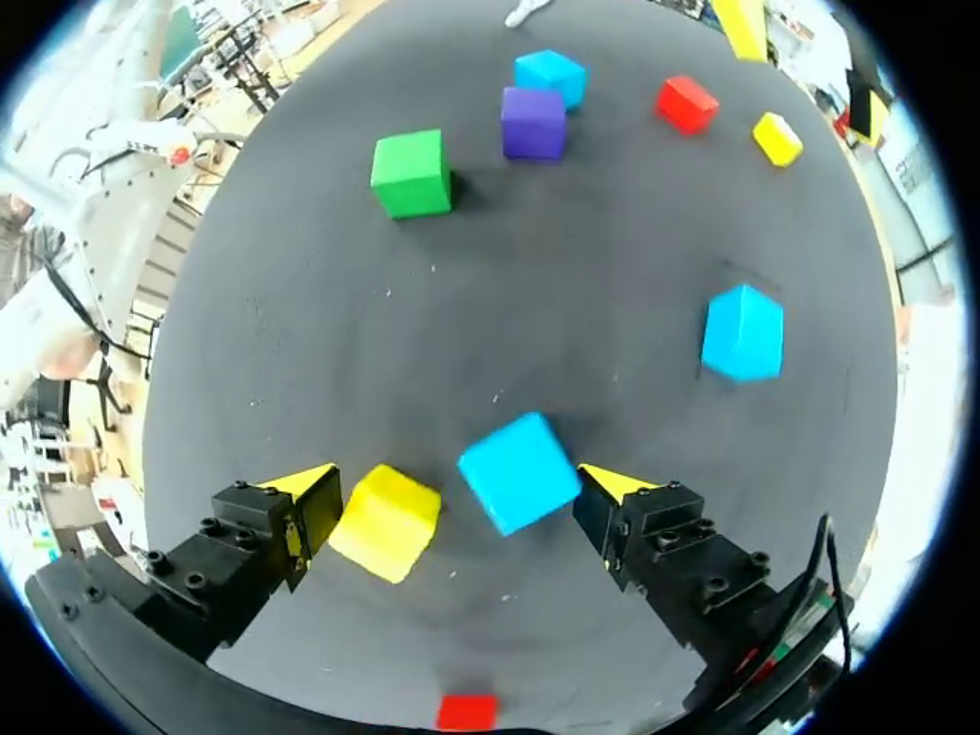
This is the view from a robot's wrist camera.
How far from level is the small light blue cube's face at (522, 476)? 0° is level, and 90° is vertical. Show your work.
Normal (right, down, forward): x=-0.05, y=-0.12, z=-0.99
Up: x=-0.03, y=-0.11, z=-0.99
Result: 1°.

